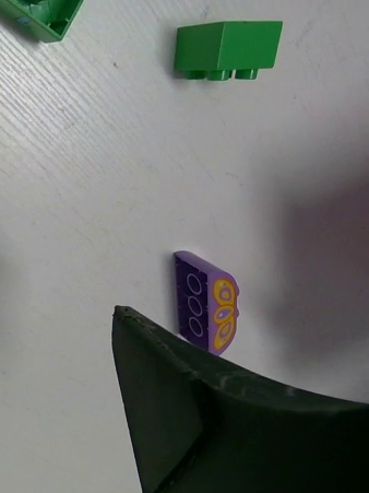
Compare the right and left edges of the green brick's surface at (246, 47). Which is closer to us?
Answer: The left edge.
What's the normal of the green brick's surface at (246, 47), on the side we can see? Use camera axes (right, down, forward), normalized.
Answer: x=0.58, y=0.36, z=-0.73
